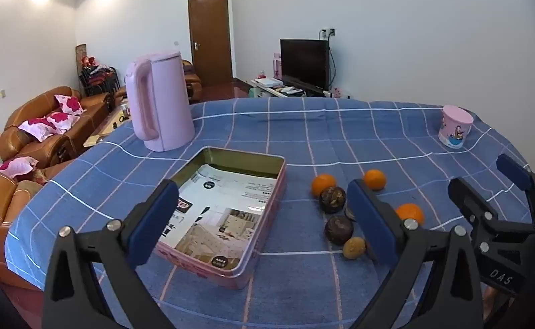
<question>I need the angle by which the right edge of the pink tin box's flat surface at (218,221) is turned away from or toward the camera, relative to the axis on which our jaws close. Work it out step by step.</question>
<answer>Normal (right, down, forward): [-0.02, -0.82, -0.58]
Line between the fingertips: [1.00, 0.00, 0.04]
Result: Toward by 3°.</answer>
